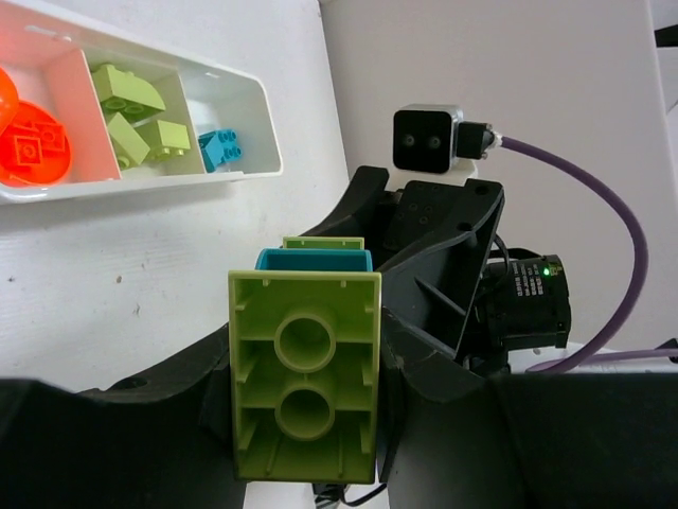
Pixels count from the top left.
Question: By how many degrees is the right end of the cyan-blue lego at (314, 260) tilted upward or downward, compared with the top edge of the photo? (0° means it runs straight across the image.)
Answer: 0 deg.

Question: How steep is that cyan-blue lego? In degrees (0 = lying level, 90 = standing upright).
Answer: 71 deg.

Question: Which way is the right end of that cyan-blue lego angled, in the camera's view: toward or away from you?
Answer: Toward.

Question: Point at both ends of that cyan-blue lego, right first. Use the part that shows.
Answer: (372, 260) and (255, 260)

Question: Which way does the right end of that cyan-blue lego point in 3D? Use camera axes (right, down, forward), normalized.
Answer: (1.00, 0.00, -0.08)

